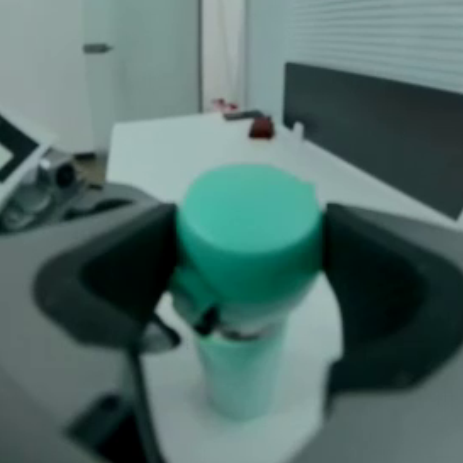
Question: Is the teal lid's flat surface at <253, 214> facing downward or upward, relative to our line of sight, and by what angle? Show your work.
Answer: Normal (right, down, forward): x=-0.01, y=-0.47, z=-0.88
Result: 31 deg up

